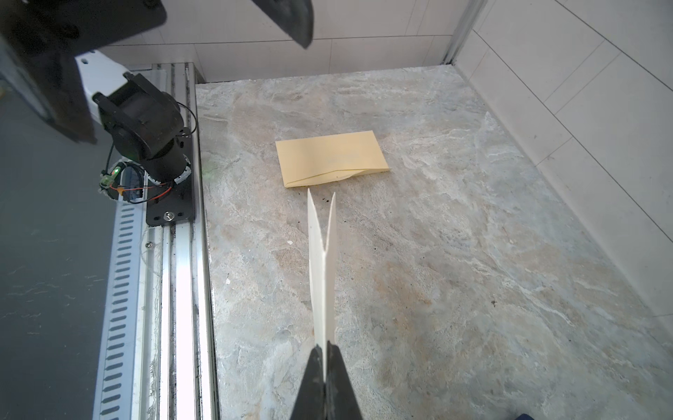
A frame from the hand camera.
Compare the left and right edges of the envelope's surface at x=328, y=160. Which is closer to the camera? Left.
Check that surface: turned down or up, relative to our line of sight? Up.
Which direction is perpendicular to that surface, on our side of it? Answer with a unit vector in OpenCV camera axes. [0.15, -0.52, -0.84]
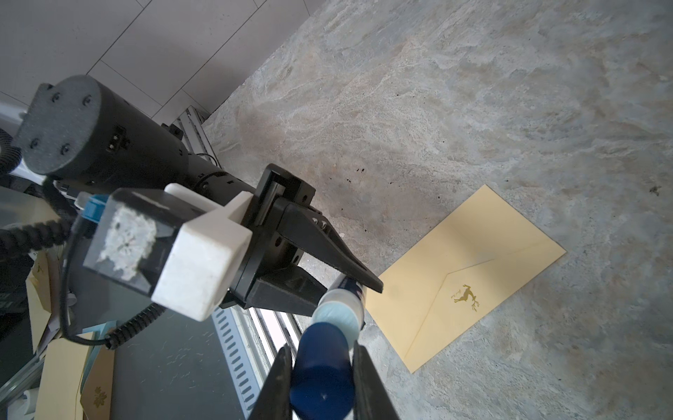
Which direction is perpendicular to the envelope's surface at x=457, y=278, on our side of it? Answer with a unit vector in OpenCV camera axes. [-0.31, -0.30, -0.90]
